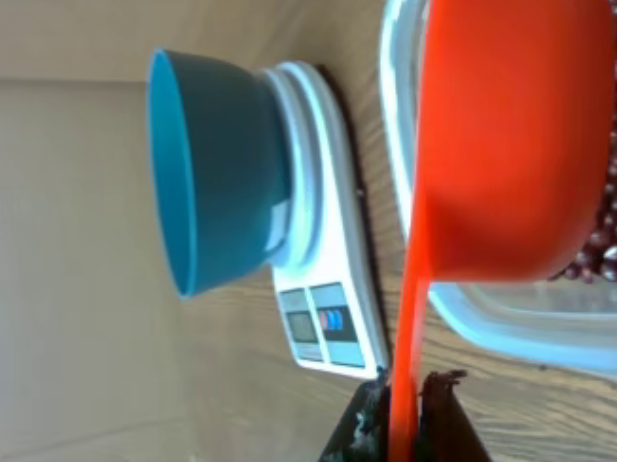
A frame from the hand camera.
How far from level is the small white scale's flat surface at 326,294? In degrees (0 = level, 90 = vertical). 7°.
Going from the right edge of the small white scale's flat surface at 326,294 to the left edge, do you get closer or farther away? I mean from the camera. Farther away.
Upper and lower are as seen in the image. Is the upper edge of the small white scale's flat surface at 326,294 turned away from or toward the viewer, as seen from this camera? Toward.
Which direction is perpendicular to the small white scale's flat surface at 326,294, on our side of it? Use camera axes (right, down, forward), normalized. x=-0.91, y=0.22, z=-0.35
